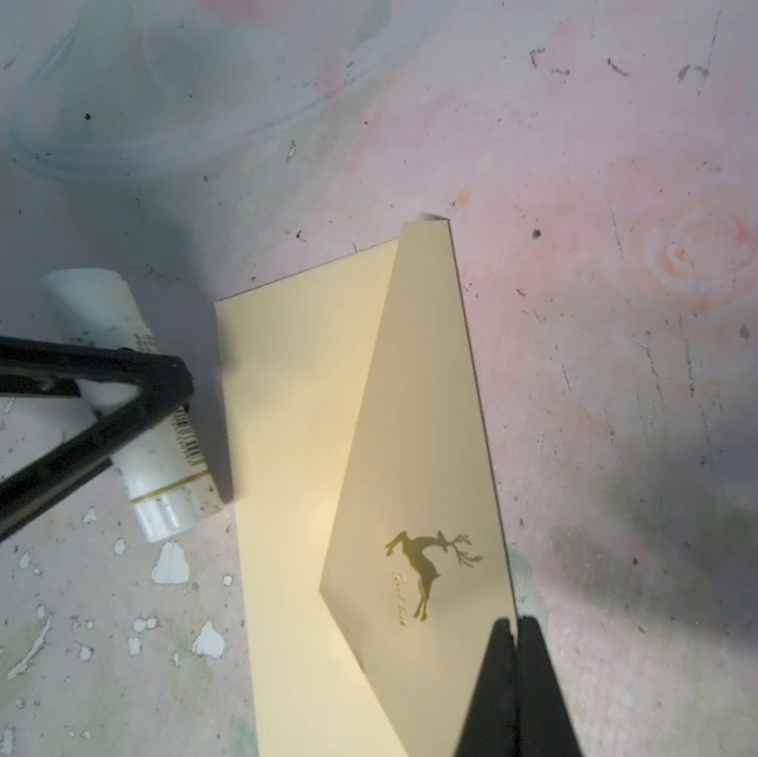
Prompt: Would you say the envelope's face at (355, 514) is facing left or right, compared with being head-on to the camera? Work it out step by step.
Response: Normal (right, down, forward): [-0.54, -0.12, -0.84]
Result: Left

